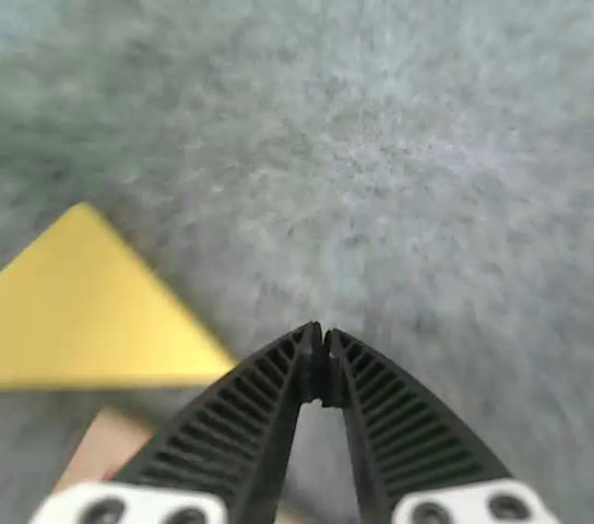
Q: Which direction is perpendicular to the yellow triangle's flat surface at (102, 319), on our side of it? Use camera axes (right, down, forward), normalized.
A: x=-0.20, y=-0.26, z=-0.95
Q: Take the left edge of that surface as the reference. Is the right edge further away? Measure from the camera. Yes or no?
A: No.
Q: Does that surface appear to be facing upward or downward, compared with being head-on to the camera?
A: Up.
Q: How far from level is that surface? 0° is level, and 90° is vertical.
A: 2°.
